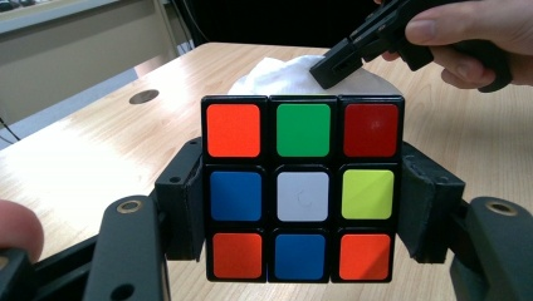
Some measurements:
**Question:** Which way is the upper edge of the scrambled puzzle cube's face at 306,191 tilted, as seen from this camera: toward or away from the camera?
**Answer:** toward the camera

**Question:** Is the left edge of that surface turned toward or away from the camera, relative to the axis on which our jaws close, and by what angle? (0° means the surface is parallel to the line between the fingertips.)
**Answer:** 1° away from the camera

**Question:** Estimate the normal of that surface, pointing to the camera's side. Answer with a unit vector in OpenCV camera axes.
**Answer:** x=-0.02, y=0.11, z=-0.99

